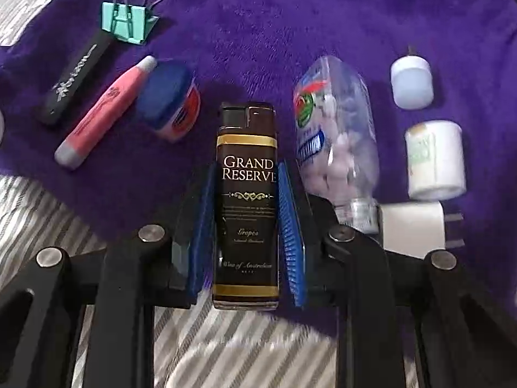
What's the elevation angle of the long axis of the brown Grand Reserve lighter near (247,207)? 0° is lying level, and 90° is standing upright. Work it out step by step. Ends: lower (248,310); upper (246,102)
Axis, upper to lower (right, down, forward): [0.02, 0.98, -0.20]
Up: [-0.12, -0.22, -0.97]
Result: 1 degree
